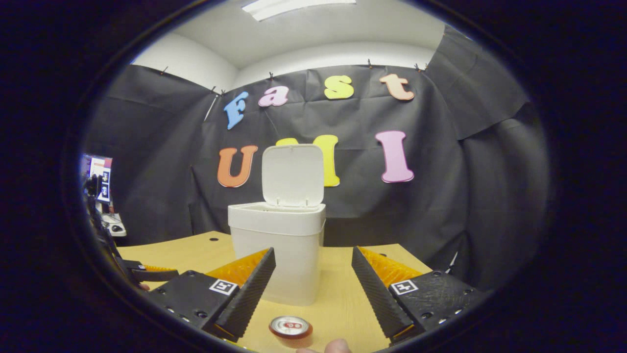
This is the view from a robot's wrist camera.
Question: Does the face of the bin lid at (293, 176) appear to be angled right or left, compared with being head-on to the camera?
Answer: Left

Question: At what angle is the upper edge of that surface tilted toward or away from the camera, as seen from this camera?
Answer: 0°

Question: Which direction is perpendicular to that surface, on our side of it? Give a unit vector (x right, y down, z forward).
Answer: [-0.16, -0.01, -0.99]

